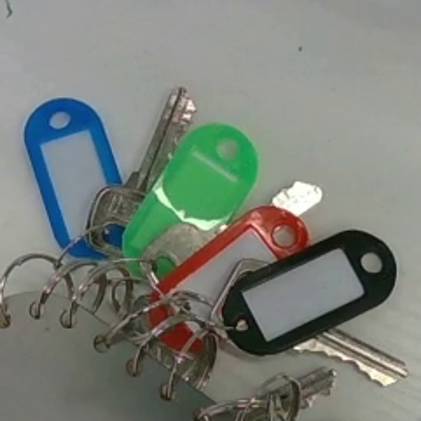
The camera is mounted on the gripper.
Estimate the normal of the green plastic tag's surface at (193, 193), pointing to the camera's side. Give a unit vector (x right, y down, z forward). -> [-0.04, -0.30, -0.95]
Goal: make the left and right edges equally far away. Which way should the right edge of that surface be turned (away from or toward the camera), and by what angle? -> turn it away from the camera by 4°
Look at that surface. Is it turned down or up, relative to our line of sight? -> up
